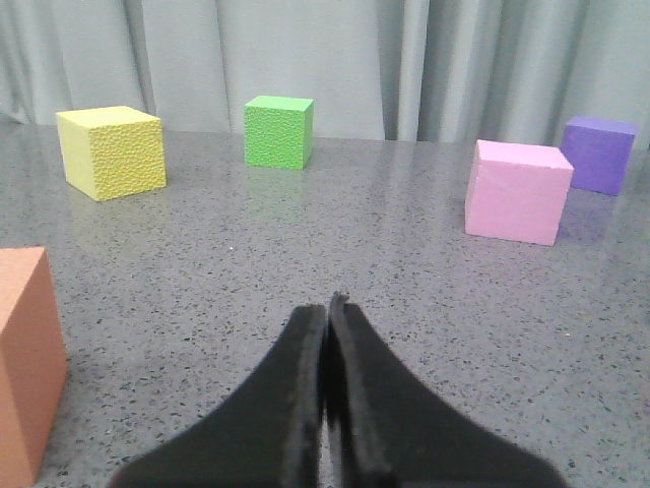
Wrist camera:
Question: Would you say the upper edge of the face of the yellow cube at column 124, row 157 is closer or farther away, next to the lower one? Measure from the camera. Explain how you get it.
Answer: Normal (right, down, forward): x=0.71, y=0.34, z=-0.61
Result: closer

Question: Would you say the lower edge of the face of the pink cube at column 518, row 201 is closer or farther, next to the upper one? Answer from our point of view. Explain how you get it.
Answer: Normal (right, down, forward): x=-0.25, y=0.42, z=-0.88
Result: farther

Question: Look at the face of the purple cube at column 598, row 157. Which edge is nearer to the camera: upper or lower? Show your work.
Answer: Normal (right, down, forward): x=-0.55, y=0.34, z=-0.76
Result: the upper edge

